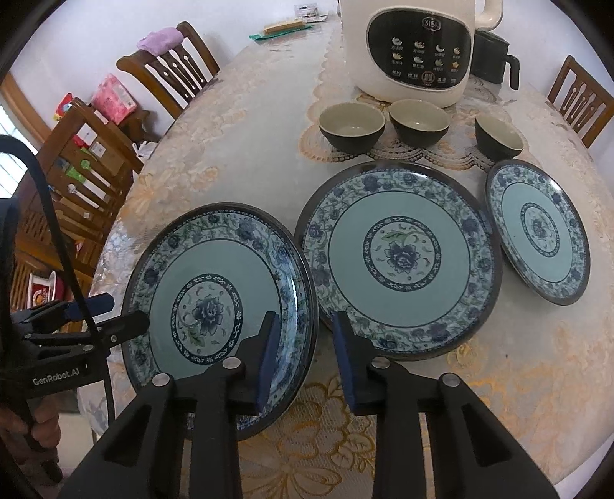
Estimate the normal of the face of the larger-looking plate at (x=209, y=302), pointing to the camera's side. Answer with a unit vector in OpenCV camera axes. [-0.23, -0.38, -0.90]
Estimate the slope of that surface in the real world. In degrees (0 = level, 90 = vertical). 4°
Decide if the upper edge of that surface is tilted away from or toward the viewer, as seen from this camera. away
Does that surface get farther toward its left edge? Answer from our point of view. yep
